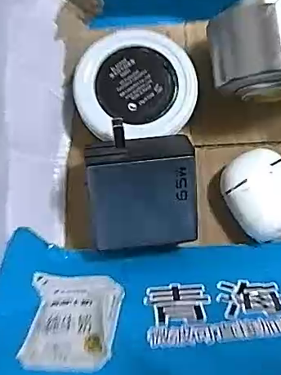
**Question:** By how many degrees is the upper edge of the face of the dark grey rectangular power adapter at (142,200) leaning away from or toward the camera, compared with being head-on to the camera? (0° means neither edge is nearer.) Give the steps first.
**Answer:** Normal (right, down, forward): (0.01, 0.31, -0.95)
Result: 19° toward the camera

